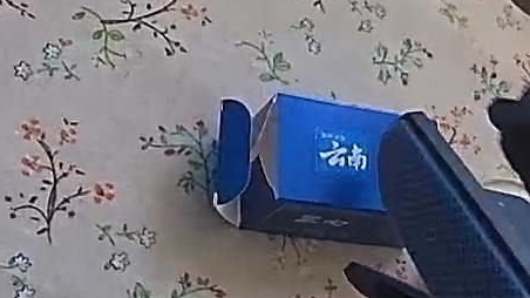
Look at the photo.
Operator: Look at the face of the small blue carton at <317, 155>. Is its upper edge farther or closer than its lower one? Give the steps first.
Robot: Normal (right, down, forward): [0.46, -0.29, -0.84]
Result: Farther.
